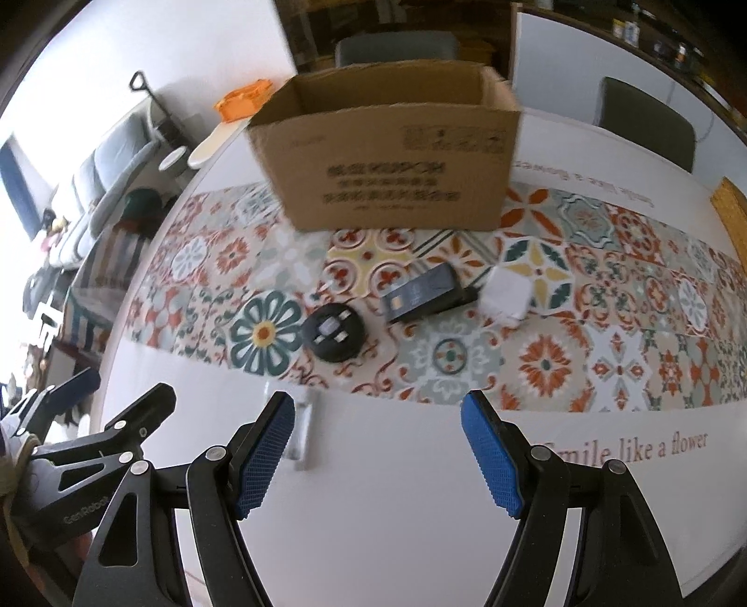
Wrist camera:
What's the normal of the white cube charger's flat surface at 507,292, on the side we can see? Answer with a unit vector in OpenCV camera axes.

(-0.22, -0.46, -0.86)

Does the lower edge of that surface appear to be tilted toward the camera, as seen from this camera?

yes

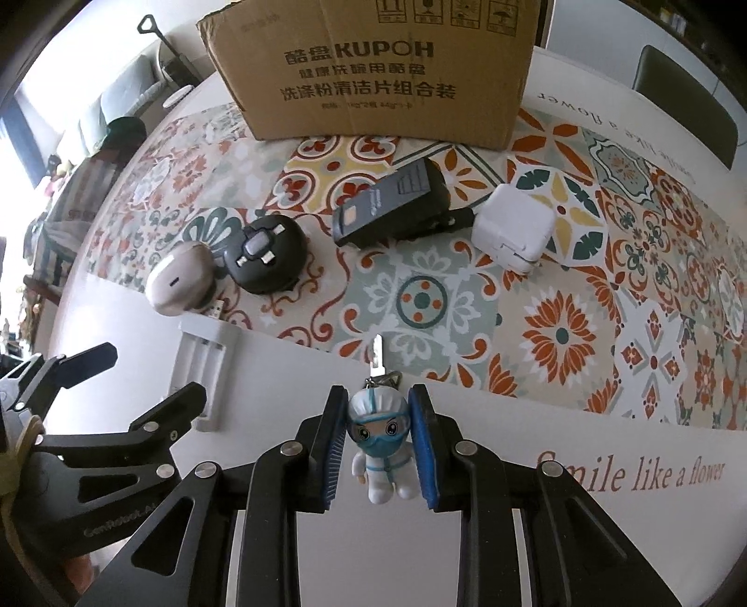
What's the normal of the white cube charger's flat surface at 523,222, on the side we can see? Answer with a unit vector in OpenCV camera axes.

(-0.19, -0.33, -0.92)

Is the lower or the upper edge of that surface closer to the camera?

lower

